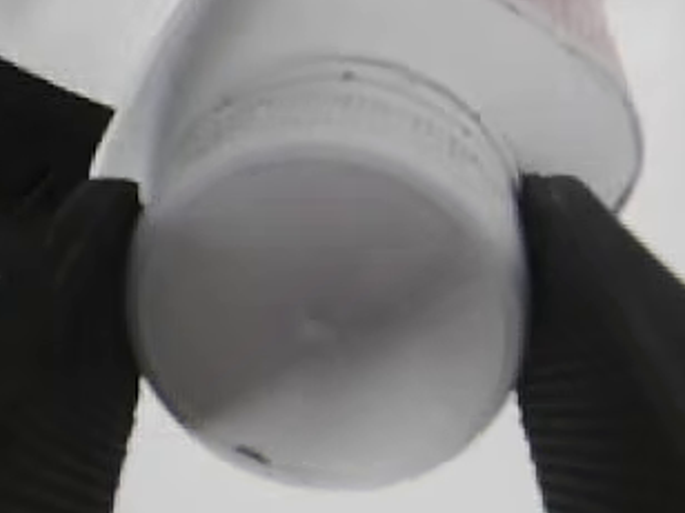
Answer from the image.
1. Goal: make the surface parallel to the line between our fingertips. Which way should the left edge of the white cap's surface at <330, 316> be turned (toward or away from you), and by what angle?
Turn it 6 deg toward me.
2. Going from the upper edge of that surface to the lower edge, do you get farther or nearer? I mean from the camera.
Farther.
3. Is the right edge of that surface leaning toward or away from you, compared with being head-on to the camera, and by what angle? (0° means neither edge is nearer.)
6 deg toward me.
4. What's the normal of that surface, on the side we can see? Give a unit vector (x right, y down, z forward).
x=-0.08, y=0.49, z=-0.87
